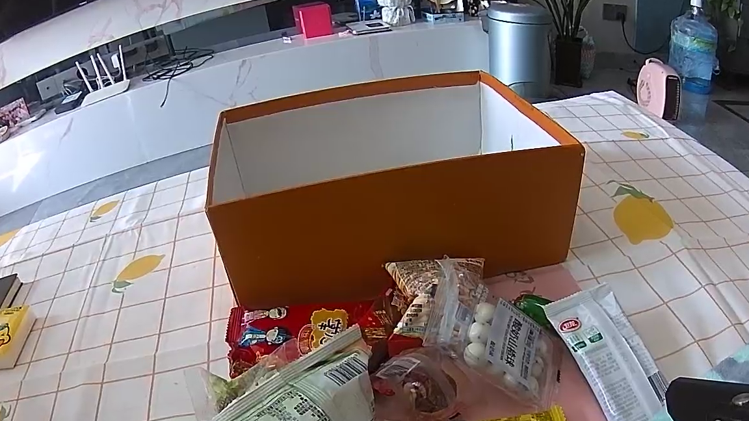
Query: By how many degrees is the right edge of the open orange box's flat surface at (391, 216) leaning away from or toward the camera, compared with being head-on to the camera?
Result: 16° away
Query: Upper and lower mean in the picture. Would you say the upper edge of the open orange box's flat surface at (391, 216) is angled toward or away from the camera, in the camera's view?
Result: toward
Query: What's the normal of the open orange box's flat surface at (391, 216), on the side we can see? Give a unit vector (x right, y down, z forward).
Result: x=0.21, y=0.49, z=-0.85
